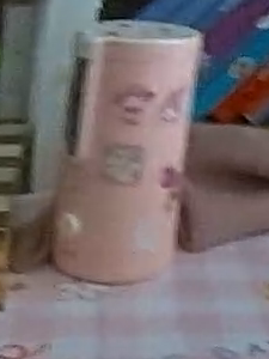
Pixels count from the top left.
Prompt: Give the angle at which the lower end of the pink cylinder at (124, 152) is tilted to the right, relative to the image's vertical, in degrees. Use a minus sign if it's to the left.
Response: -8

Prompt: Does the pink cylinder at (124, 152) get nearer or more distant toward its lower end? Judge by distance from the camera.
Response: more distant

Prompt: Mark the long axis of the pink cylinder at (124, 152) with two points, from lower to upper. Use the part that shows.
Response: (109, 283) and (146, 22)

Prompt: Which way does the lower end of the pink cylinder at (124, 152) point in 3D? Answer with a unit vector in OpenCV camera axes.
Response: x=-0.09, y=0.94, z=0.31

